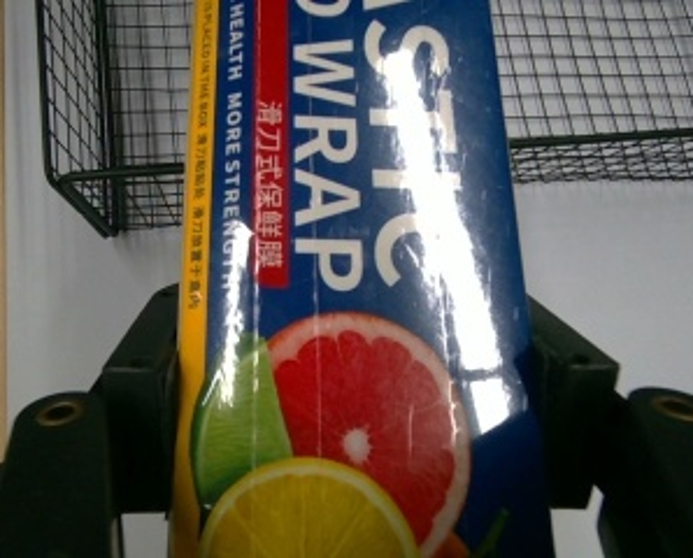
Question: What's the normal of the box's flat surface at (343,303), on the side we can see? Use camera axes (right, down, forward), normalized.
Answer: x=0.14, y=-0.23, z=-0.96

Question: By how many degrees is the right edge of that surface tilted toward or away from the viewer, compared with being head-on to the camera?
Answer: Away by 8 degrees

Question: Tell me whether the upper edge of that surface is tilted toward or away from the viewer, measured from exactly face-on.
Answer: Away

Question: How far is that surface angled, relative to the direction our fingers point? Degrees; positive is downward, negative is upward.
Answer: -32

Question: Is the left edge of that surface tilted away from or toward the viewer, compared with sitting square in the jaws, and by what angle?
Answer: Toward by 1 degree

